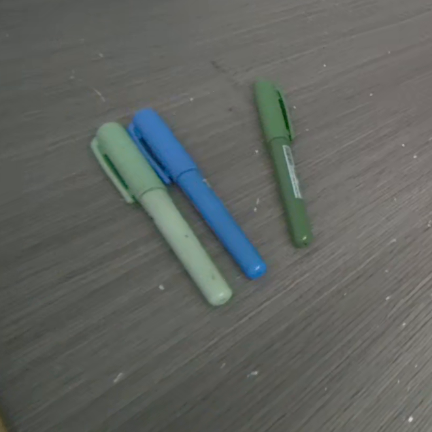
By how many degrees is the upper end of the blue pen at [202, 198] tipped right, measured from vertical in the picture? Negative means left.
-39
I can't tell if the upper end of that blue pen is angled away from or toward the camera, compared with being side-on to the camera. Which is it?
away from the camera
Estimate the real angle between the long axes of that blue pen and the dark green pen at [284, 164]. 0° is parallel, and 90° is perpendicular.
20°
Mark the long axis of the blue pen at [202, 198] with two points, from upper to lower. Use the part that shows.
[134, 112] and [262, 274]
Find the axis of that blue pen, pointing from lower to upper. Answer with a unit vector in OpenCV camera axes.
[-0.45, -0.68, 0.57]
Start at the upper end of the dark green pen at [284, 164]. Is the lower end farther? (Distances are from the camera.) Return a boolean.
false
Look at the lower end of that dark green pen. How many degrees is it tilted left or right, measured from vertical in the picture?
right by 12°
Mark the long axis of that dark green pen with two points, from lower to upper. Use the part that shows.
[301, 247] and [266, 79]
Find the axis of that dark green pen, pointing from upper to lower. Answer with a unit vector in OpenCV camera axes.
[0.12, 0.81, -0.57]
